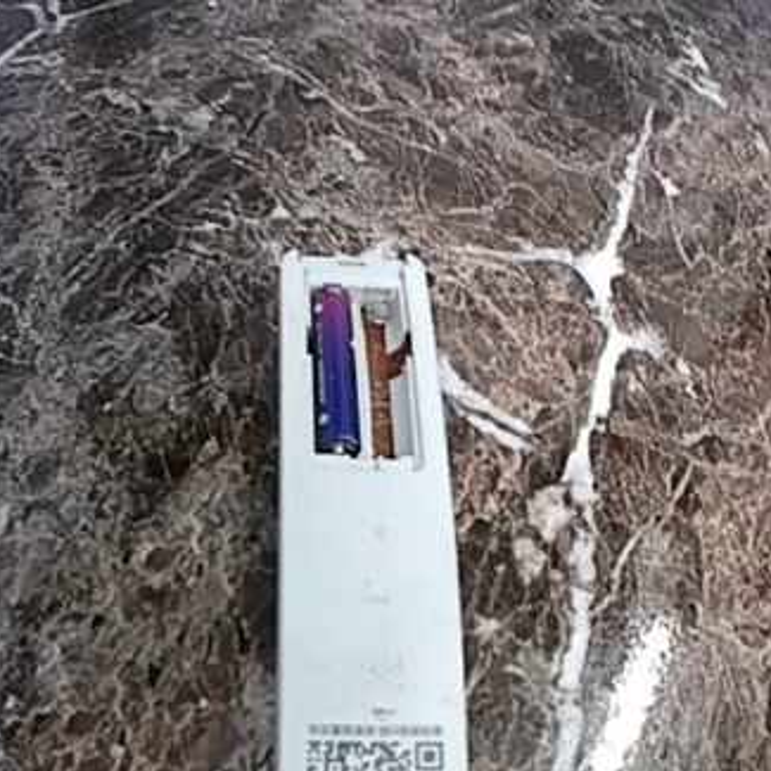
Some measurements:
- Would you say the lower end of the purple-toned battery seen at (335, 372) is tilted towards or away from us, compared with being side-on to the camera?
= Towards.
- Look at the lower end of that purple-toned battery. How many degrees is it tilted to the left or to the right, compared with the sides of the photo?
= Right by 2 deg.
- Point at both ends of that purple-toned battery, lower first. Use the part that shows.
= (337, 457) and (332, 287)
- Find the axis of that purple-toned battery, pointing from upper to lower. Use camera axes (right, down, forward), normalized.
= [0.05, 0.82, -0.57]
